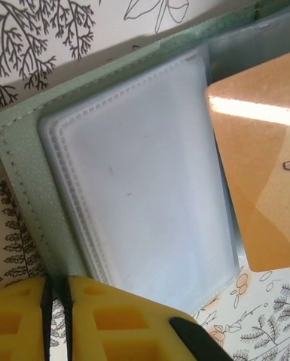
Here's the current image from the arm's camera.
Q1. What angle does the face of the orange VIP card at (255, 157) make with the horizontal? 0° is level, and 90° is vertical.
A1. 42°

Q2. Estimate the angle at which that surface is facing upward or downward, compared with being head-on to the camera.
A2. downward by 28°

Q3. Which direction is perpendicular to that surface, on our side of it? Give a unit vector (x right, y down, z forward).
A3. [0.04, 0.50, -0.86]

